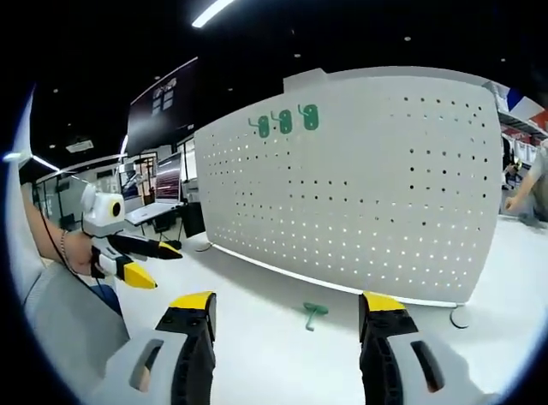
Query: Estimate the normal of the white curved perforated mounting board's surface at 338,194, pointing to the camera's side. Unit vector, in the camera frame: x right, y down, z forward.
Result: [-0.61, 0.22, -0.76]
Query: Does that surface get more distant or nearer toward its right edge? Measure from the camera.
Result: nearer
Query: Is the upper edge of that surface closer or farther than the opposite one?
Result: closer
